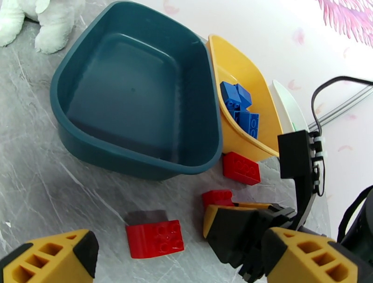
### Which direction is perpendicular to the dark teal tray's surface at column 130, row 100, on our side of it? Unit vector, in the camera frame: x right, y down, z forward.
[0.59, -0.41, -0.70]

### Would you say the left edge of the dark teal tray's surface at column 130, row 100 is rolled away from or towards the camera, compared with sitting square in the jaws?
towards

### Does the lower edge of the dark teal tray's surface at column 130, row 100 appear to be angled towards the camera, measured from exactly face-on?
yes

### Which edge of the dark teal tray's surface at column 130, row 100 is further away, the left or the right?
right

